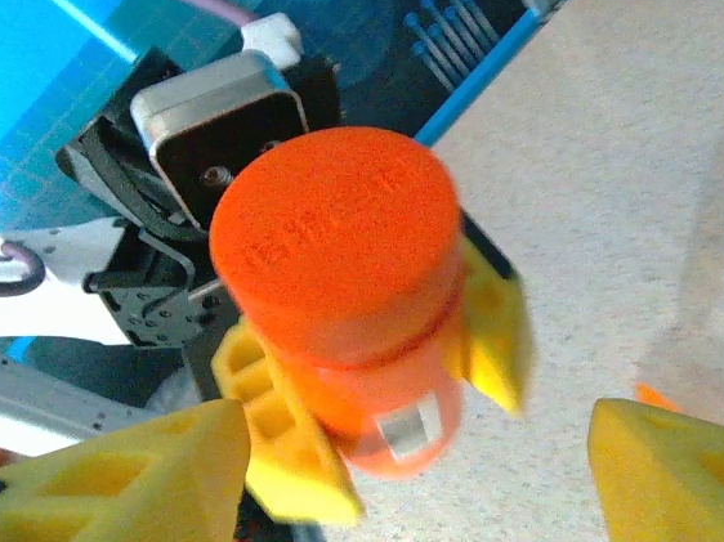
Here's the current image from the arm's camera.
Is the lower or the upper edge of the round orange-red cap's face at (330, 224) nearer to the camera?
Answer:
Lower.
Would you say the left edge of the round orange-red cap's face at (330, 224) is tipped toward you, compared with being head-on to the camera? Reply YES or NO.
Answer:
NO
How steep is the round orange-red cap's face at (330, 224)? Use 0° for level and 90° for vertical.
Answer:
36 degrees.
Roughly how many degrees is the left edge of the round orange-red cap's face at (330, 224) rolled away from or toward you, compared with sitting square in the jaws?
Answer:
2 degrees away.
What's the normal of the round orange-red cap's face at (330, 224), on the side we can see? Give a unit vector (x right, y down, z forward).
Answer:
(-0.13, -0.51, -0.85)
